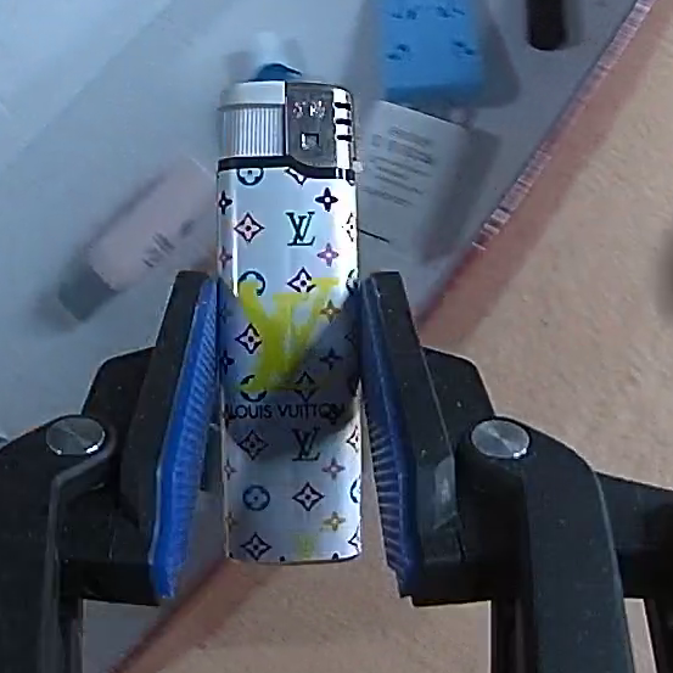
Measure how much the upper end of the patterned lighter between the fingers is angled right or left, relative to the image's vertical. Left by 1 degree
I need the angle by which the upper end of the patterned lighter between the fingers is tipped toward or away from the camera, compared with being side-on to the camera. Toward the camera by 5 degrees
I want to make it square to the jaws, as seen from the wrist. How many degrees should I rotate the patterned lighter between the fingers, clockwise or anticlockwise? Turn it clockwise by 2 degrees
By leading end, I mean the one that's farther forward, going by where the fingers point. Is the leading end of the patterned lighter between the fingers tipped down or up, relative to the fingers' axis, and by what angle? Up by 62 degrees
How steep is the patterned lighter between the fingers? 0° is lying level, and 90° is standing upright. 18 degrees
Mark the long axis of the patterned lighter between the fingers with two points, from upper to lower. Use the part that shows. 282,77 and 294,561
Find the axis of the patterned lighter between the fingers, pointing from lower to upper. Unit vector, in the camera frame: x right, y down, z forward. x=-0.03, y=-1.00, z=-0.09
